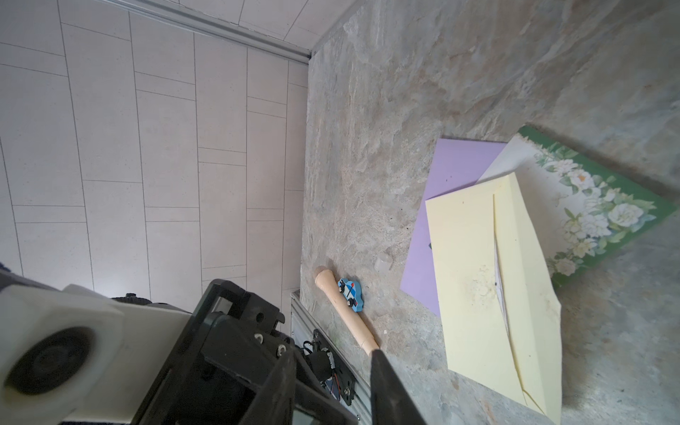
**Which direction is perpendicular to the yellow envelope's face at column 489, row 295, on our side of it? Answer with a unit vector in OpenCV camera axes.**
[-0.88, 0.03, -0.47]

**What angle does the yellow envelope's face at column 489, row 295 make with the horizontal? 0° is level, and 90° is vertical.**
4°

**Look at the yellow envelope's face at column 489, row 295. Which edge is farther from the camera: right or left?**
left

